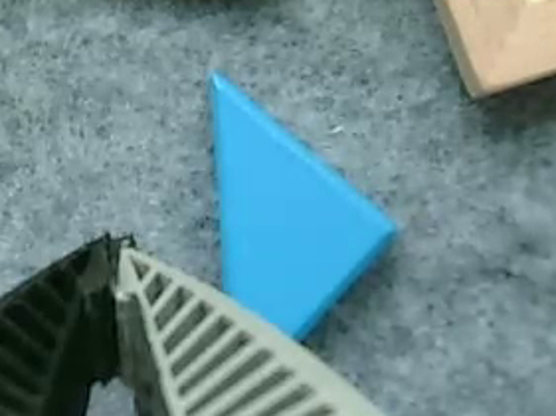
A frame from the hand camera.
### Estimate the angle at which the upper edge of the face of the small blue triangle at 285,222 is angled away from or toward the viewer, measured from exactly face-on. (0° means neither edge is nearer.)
0 deg

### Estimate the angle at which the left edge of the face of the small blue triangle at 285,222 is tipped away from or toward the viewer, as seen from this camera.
away from the viewer by 2 deg

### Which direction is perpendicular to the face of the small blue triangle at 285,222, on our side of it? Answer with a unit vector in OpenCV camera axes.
x=-0.05, y=-0.02, z=-1.00

